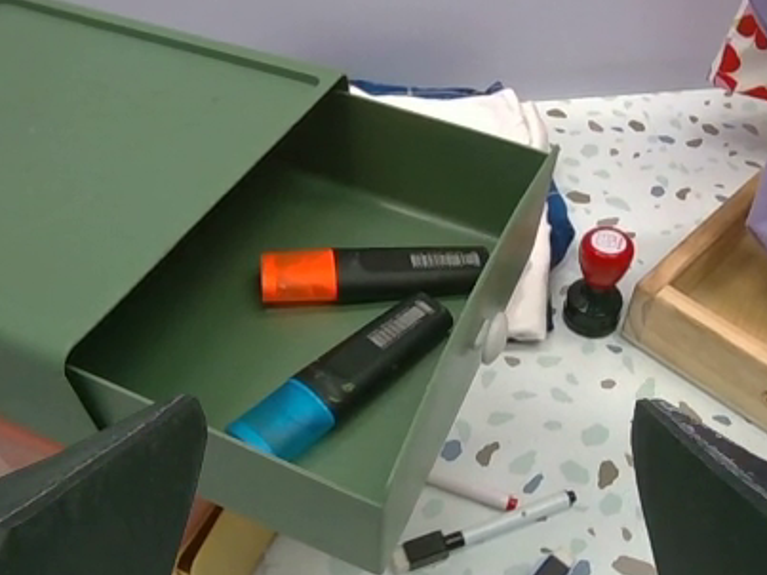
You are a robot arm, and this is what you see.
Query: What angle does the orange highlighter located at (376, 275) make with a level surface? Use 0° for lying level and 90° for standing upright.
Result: 6°
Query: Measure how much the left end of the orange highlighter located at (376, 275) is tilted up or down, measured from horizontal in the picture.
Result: 3° down
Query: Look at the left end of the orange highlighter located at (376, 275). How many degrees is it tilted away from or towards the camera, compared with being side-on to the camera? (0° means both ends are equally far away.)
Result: 8° towards the camera
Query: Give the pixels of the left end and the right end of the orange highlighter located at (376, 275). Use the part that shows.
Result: (260, 281) and (488, 269)
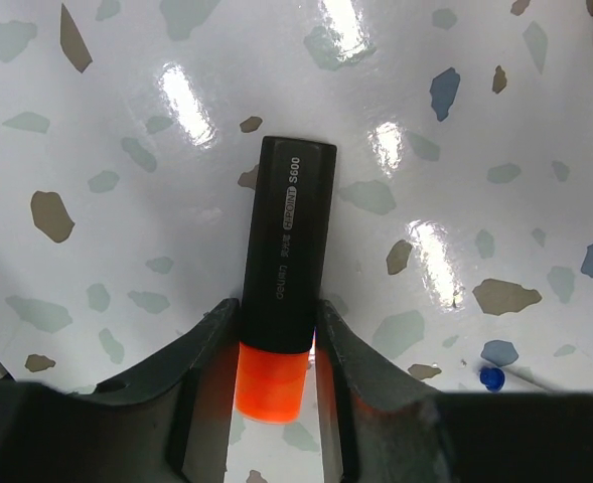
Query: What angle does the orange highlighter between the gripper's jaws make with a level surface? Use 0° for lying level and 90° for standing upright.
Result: 8°
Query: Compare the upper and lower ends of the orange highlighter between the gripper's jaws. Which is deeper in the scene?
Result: The lower end
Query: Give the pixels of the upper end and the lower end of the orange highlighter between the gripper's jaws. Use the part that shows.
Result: (298, 139) and (264, 422)
